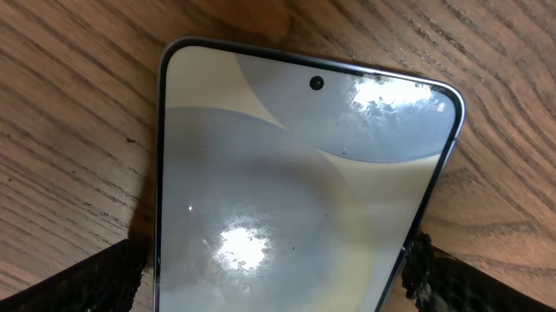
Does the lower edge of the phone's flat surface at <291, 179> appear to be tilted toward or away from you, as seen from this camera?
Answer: away
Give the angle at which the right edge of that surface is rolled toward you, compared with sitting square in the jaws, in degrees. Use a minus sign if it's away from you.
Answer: 1
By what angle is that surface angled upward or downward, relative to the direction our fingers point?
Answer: up by 7 degrees
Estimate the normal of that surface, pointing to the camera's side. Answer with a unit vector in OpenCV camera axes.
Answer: [-0.01, 0.33, -0.94]
